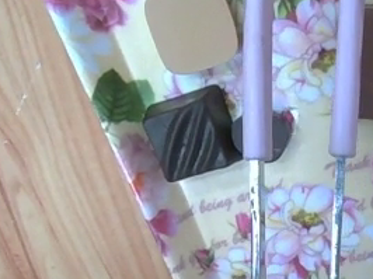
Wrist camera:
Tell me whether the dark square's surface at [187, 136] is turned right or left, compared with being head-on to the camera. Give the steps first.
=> Normal (right, down, forward): [-0.32, 0.22, -0.92]
Result: Left
